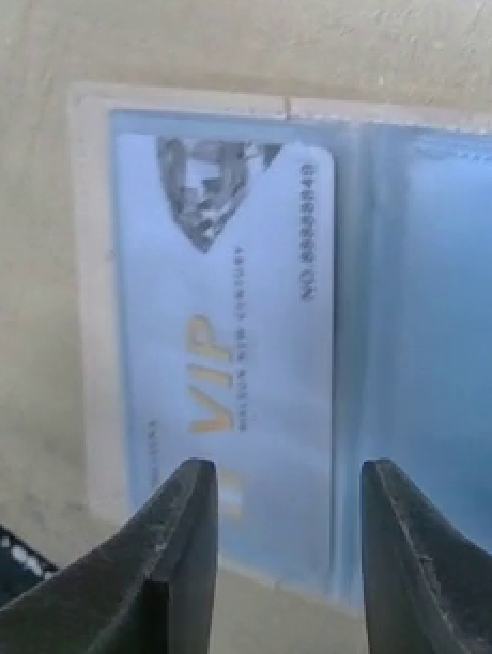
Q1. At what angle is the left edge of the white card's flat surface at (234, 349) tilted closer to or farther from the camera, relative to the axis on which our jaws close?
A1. 37° farther

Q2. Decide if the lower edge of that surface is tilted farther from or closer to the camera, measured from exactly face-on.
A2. Farther

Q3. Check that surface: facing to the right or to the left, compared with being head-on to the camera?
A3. Left

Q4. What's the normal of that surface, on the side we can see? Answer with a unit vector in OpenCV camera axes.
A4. x=-0.64, y=0.19, z=-0.75

